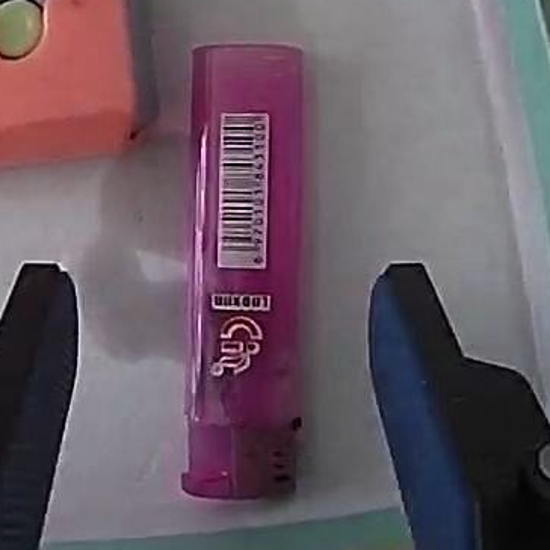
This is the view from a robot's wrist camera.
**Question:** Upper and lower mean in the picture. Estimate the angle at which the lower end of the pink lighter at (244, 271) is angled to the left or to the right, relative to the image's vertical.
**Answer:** 0 degrees

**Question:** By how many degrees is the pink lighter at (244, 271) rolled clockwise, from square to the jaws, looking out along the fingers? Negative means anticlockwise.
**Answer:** 0

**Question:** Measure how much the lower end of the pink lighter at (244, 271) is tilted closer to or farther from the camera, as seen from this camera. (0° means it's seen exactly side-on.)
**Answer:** farther by 6 degrees

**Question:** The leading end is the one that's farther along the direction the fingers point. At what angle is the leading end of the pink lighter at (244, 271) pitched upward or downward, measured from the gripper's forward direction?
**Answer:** up by 67 degrees

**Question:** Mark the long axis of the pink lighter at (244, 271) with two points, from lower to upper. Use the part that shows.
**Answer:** (243, 498) and (244, 44)

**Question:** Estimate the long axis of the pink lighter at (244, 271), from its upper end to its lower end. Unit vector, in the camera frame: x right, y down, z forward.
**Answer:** (0.00, 0.99, 0.10)

